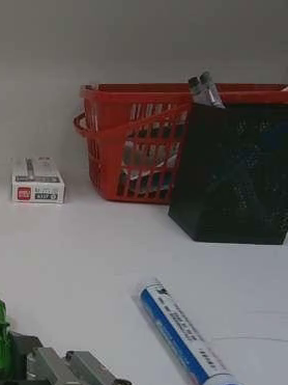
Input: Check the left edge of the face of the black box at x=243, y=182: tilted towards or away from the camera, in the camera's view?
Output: Towards the camera.
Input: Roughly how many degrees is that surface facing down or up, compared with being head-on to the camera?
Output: Down by 18°.
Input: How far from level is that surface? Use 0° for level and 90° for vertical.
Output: 90°.
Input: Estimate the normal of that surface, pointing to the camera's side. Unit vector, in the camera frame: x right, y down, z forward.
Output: (0.23, 0.29, -0.93)
